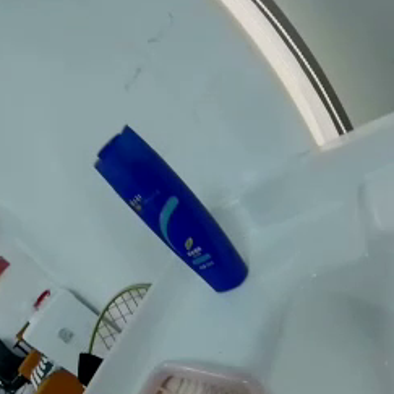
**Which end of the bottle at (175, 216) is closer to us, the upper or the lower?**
The upper end

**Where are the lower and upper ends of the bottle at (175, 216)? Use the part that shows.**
(238, 286) and (107, 142)

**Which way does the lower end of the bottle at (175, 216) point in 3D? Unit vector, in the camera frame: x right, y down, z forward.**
x=0.64, y=0.75, z=0.17

